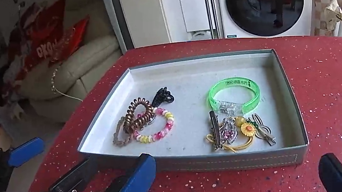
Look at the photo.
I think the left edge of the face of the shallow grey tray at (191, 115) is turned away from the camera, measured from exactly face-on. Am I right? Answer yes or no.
yes
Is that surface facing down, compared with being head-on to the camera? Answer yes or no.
no
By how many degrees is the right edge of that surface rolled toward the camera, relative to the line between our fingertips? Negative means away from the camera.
6
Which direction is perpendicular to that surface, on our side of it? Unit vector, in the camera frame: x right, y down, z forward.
x=-0.31, y=-0.77, z=-0.56
